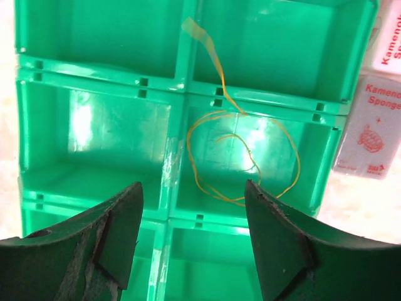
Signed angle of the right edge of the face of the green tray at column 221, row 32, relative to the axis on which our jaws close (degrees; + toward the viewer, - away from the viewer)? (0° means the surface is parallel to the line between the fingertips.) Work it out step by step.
Normal (right, down, forward): (0.02, 0.25, -0.97)
Line between the fingertips: (1.00, 0.01, 0.01)
Result: 0

